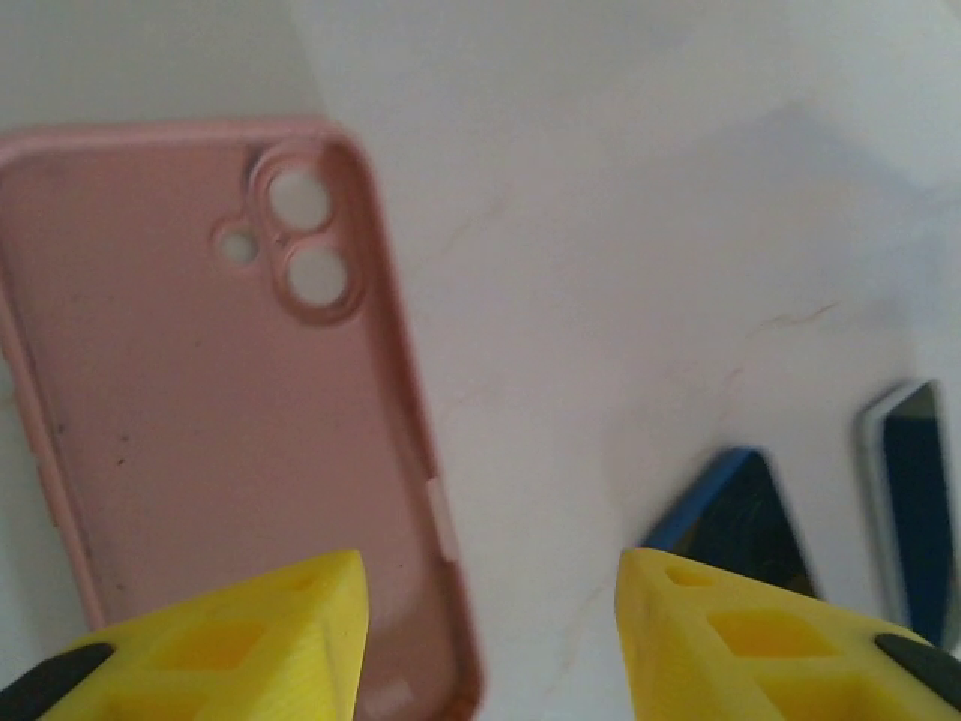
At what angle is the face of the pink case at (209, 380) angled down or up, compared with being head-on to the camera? 0°
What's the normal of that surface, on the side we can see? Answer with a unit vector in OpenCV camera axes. [0.53, -0.03, -0.85]
